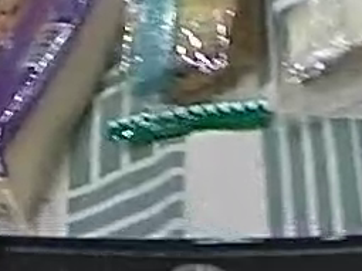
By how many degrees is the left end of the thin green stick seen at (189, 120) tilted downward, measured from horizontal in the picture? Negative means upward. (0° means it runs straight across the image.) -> 7
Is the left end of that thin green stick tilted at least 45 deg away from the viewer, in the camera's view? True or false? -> false
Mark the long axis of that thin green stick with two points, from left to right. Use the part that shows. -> (106, 128) and (272, 109)
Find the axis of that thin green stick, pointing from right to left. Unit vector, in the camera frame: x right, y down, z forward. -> [-0.88, 0.10, 0.46]
